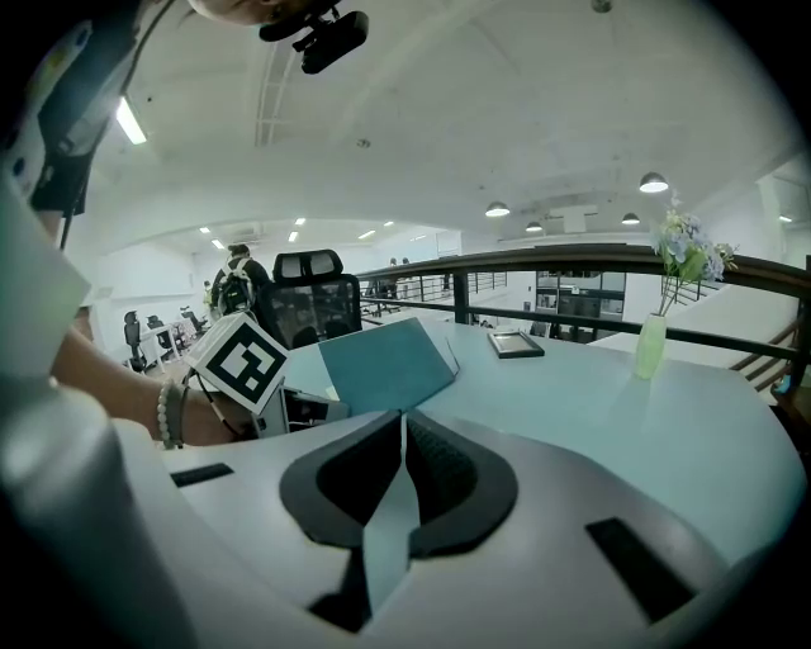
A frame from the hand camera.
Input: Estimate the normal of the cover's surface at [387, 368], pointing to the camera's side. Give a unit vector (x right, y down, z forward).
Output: (0.40, -0.49, -0.77)
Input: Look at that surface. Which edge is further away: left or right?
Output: Right.
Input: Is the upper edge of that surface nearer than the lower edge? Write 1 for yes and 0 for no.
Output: 0
